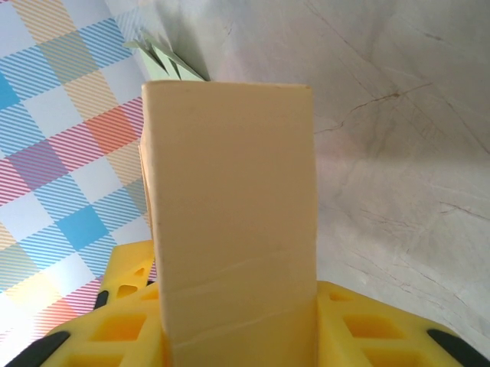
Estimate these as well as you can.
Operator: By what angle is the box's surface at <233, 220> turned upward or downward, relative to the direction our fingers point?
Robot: 21 degrees up
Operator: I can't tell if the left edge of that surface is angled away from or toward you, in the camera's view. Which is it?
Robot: toward
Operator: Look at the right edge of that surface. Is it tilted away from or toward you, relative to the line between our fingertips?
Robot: away
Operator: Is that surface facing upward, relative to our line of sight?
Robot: no
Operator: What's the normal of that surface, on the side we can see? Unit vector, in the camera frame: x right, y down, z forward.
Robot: (0.30, 0.08, -0.95)
